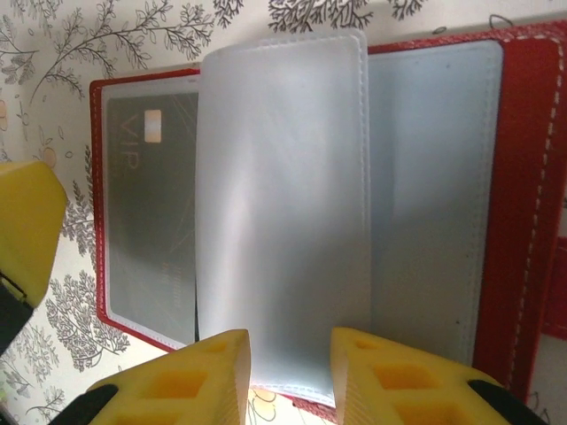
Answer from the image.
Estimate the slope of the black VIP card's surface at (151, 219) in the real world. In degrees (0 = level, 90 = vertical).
1°

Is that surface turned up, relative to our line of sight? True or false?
False

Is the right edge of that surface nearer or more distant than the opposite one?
Nearer

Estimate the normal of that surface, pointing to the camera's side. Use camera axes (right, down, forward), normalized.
[-0.55, 0.10, -0.83]

